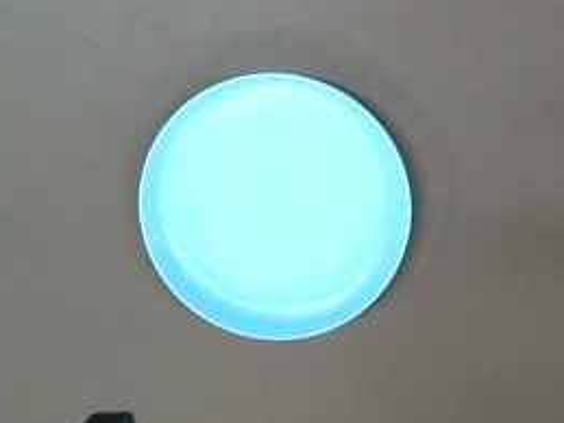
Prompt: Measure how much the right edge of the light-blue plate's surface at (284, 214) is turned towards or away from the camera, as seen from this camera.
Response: Towards by 11°

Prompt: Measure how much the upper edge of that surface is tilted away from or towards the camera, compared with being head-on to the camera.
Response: Towards by 13°

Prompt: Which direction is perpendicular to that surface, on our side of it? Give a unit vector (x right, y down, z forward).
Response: (-0.18, 0.22, -0.96)

